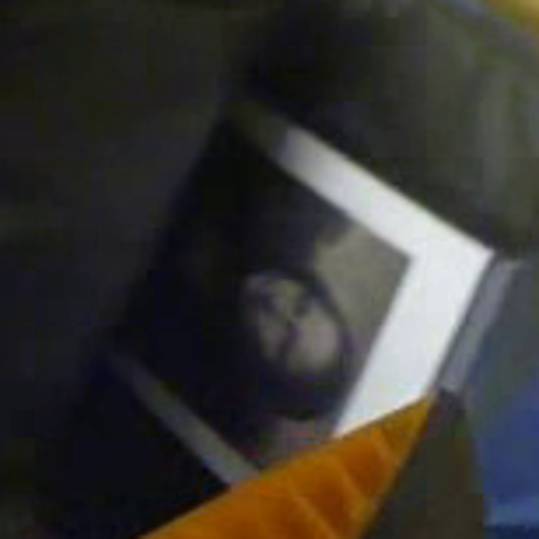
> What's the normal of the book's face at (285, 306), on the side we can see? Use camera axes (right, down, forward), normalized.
(-0.70, 0.02, -0.71)
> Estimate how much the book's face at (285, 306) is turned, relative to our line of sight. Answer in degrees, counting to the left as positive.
44
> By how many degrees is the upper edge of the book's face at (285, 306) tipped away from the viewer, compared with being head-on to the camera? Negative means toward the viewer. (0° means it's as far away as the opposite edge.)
-4
